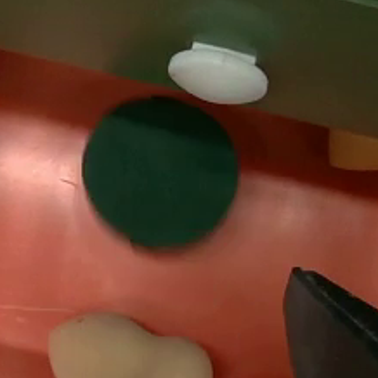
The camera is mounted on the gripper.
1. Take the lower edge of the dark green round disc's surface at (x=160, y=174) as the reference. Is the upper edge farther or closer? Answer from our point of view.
farther
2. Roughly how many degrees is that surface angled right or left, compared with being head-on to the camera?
left by 4°
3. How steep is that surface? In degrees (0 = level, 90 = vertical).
4°
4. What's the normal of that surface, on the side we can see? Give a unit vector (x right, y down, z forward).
(-0.02, -0.16, -0.99)
